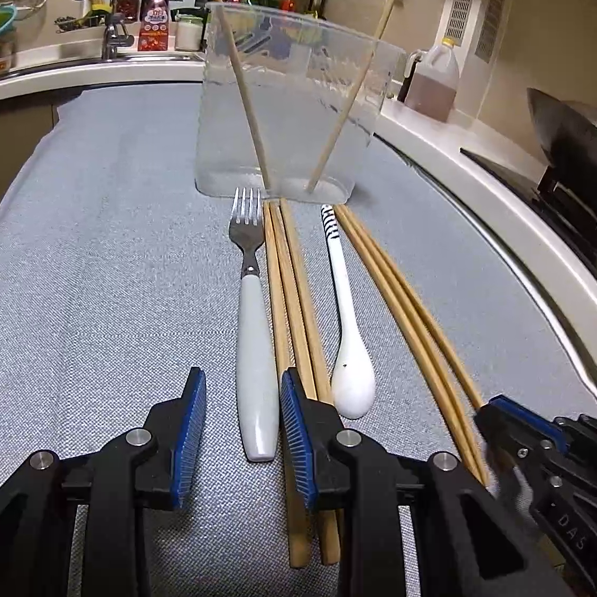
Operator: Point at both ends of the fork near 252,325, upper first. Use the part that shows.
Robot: 243,187 and 261,461
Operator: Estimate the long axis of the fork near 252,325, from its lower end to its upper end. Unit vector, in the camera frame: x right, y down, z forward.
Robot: [-0.15, -0.70, 0.69]
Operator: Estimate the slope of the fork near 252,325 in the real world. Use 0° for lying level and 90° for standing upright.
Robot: 2 deg.
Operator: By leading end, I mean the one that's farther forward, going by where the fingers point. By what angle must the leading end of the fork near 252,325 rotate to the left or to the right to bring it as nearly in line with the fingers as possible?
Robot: Turn it 2 deg right.
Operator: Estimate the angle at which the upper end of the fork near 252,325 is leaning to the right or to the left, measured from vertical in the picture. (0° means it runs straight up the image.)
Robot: 4 deg left.
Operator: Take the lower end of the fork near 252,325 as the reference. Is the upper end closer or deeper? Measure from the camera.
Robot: Deeper.
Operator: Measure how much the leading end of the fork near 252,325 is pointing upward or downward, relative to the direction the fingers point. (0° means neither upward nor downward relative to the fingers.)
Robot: 29 deg up.
